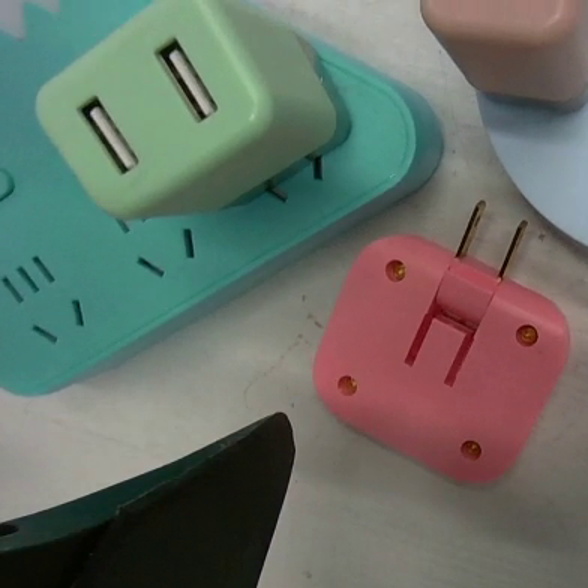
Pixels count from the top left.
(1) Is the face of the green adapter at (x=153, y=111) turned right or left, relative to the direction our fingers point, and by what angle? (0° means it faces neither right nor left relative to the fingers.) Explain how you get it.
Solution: Normal (right, down, forward): [-0.39, 0.20, -0.90]
Fingers: [0.21, -0.69, 0.69]
Result: 7° left.
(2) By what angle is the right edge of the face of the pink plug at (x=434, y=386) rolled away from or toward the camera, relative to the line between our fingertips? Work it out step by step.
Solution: Normal (right, down, forward): [-0.47, 0.06, -0.88]
Line between the fingertips: [0.95, -0.01, -0.30]
Result: 11° toward the camera.
